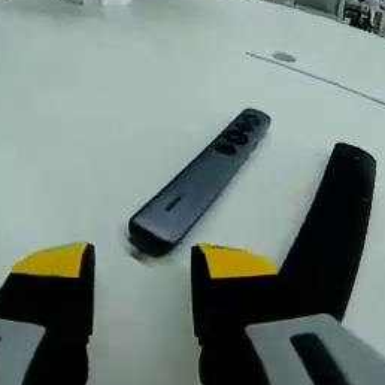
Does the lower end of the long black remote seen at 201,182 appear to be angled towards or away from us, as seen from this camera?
towards
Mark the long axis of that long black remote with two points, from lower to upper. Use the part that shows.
137,249 and 261,110
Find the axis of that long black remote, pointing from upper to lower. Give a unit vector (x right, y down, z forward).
x=-0.50, y=0.56, z=-0.66
